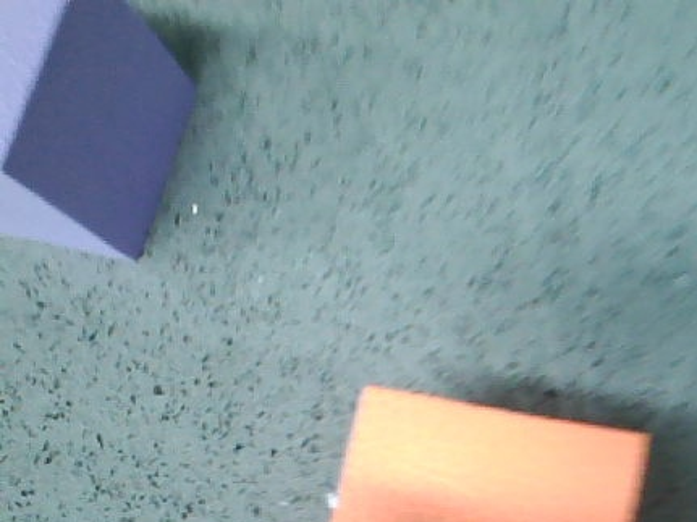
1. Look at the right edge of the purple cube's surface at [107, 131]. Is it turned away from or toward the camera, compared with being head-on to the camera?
Away
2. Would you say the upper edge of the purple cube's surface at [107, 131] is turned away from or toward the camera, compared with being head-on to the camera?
Toward
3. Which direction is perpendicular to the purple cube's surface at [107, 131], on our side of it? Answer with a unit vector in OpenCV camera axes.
x=0.92, y=0.23, z=-0.31
